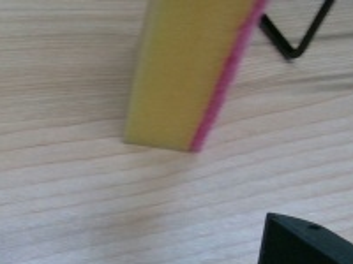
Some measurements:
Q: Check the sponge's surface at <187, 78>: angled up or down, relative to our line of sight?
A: down
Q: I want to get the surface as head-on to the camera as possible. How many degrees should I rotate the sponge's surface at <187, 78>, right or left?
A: 0 degrees
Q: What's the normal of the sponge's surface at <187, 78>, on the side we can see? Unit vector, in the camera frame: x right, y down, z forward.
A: [-0.03, 0.68, -0.73]
